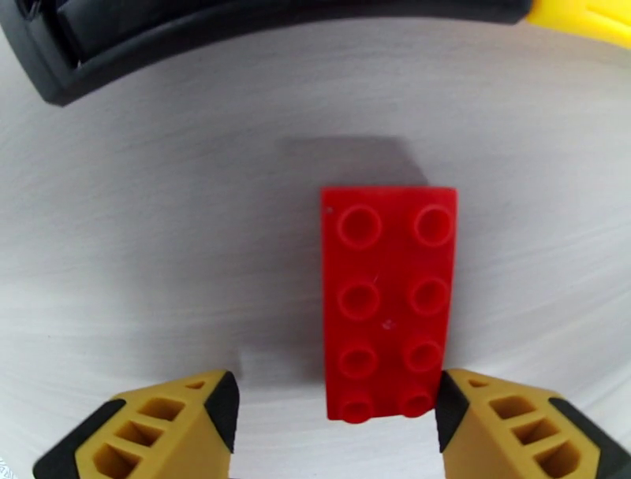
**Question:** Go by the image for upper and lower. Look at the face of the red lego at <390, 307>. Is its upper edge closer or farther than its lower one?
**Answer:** closer

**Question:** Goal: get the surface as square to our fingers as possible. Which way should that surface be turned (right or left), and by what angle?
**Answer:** turn it right by 1°

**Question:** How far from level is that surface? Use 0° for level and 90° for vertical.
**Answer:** 3°

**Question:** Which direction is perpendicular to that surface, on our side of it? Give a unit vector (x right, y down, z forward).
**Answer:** x=-0.04, y=0.20, z=-0.98

